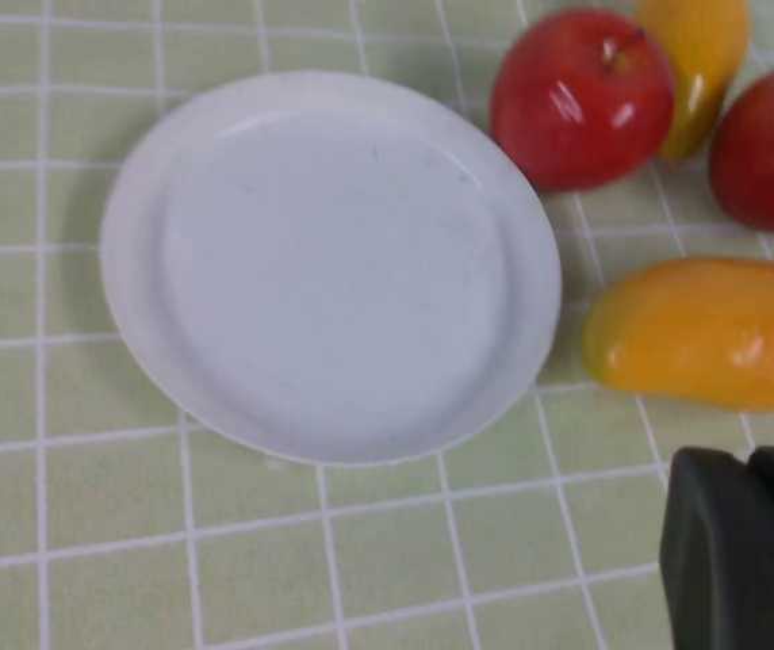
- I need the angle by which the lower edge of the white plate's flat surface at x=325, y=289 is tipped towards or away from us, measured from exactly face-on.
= 27 deg towards
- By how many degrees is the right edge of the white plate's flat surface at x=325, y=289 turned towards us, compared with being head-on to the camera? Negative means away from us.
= -8
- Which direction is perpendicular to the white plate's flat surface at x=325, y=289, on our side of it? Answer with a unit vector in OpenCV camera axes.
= [0.20, -0.42, -0.89]
